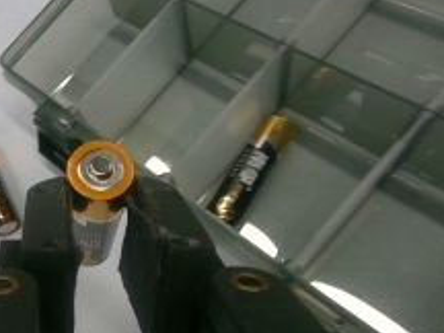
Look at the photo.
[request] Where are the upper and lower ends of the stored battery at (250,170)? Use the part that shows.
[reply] (286,118) and (218,218)
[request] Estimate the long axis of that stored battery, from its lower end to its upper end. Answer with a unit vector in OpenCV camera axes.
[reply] [0.51, -0.80, 0.31]
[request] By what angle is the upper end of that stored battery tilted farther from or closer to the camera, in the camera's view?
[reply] 20 deg farther
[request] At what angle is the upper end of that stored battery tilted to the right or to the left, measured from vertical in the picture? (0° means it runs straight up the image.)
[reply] 34 deg right
